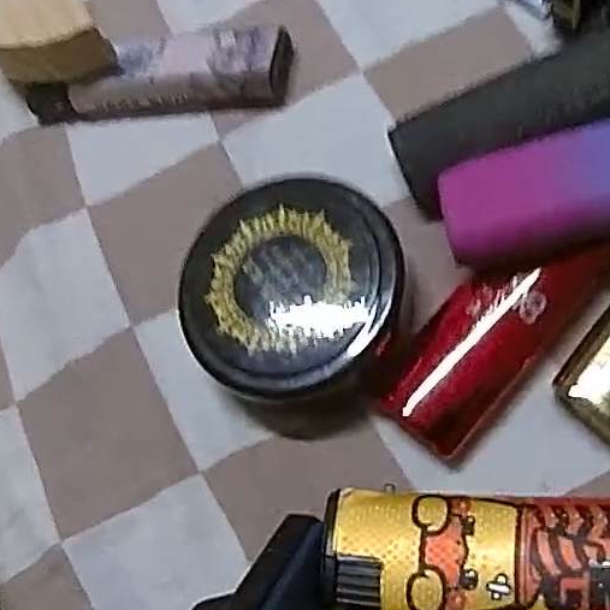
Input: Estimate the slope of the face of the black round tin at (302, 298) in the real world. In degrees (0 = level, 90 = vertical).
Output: 1 deg
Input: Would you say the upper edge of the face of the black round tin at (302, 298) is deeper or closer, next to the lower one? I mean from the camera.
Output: deeper
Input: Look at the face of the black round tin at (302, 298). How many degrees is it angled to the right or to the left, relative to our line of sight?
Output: 17 deg left
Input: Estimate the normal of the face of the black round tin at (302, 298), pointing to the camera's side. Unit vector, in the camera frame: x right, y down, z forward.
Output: (-0.28, -0.29, -0.92)
